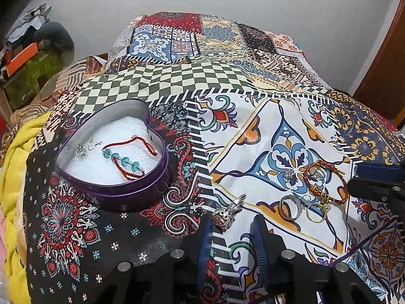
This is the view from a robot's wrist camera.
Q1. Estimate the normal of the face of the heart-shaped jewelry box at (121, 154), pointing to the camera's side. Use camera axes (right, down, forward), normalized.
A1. x=0.03, y=-0.67, z=-0.74

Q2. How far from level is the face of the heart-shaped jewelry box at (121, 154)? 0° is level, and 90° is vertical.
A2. 3°

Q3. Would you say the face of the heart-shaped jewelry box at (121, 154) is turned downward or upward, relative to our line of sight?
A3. upward

